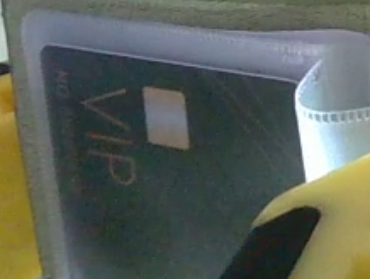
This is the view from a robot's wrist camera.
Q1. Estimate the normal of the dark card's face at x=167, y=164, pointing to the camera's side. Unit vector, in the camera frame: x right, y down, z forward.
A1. [-0.64, 0.46, -0.62]

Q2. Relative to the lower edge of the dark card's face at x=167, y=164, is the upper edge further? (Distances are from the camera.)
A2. No.

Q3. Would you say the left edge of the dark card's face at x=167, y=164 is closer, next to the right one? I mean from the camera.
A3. No.

